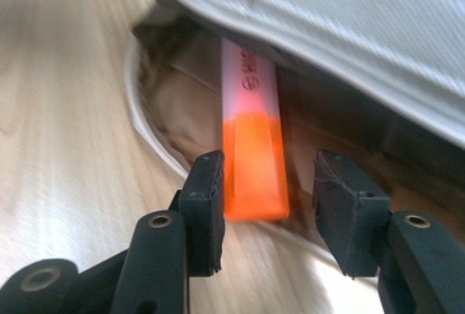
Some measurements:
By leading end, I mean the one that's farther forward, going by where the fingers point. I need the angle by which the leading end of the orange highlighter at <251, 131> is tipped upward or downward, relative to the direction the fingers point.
50° up
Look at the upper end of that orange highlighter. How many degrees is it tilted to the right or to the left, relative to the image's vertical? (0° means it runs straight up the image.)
5° left
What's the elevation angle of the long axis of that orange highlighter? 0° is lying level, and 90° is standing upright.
2°
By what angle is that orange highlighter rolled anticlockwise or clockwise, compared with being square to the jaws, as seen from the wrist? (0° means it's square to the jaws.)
6° anticlockwise
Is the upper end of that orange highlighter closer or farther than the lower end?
Farther
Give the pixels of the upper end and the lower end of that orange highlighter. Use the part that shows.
<242, 37> and <260, 221>
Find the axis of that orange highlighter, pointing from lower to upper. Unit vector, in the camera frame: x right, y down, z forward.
x=-0.06, y=-0.92, z=0.38
